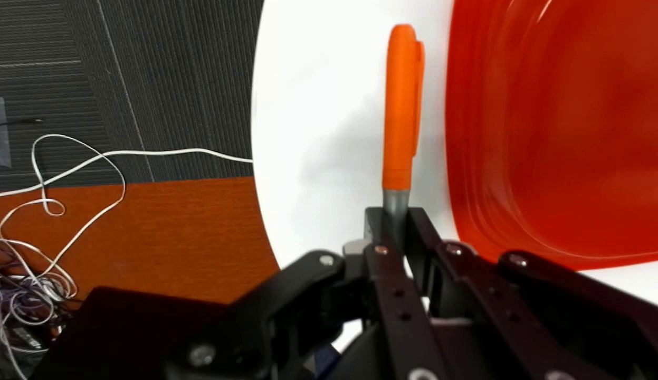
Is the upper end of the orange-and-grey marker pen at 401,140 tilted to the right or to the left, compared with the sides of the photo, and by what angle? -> to the right by 4 deg
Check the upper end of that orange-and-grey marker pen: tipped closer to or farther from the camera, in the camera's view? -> closer to the camera
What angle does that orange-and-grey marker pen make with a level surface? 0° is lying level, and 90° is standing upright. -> 12 deg
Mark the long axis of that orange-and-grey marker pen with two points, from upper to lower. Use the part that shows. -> 408,24 and 394,247
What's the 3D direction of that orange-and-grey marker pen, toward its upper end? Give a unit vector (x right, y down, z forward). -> (0.01, -0.96, -0.27)
